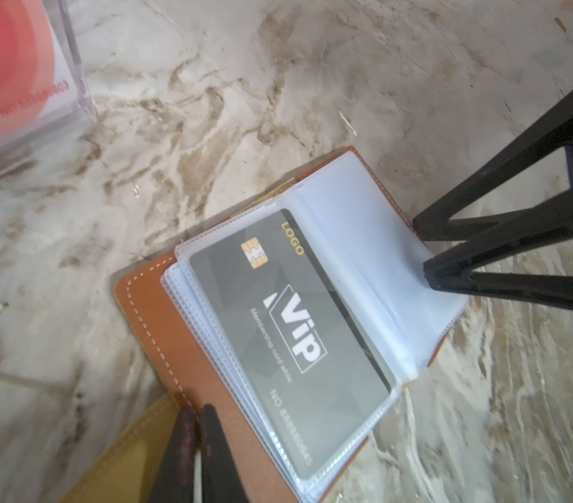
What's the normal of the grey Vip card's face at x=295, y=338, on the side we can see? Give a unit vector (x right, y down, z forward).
x=0.52, y=-0.32, z=-0.80

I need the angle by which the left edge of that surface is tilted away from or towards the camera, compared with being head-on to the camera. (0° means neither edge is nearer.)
Towards by 33°.

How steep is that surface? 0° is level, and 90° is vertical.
3°.

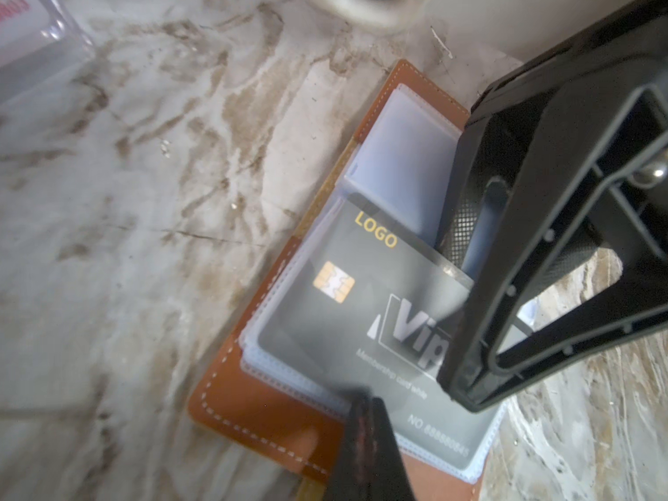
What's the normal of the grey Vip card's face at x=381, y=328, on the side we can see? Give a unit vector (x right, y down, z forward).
x=0.12, y=-0.03, z=-0.99

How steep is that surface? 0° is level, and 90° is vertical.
14°.

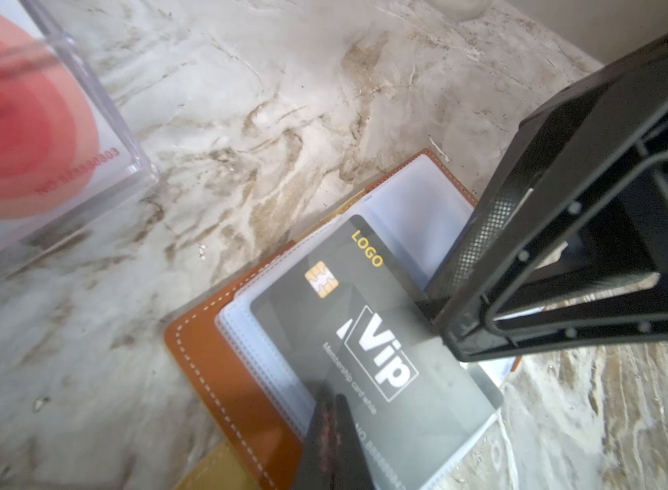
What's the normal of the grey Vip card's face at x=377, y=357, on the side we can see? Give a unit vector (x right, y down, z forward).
x=0.17, y=-0.28, z=-0.94

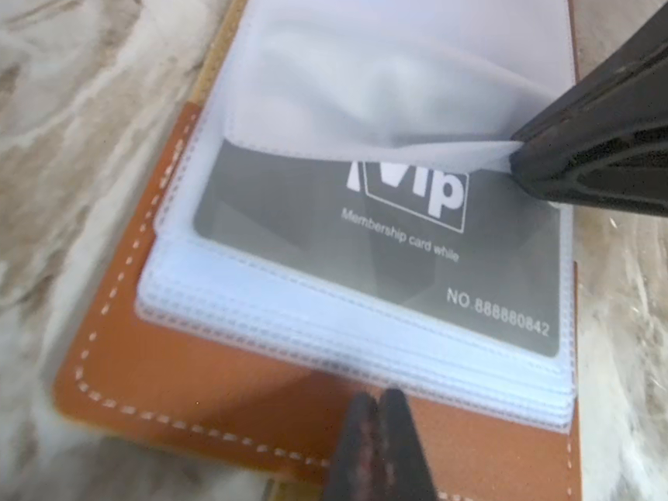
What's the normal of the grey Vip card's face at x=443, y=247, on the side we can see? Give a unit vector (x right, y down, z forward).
x=0.32, y=-0.23, z=-0.92

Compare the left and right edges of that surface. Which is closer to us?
Left.

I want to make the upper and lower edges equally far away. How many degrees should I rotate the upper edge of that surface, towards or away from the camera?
Turn it towards the camera by 16°.

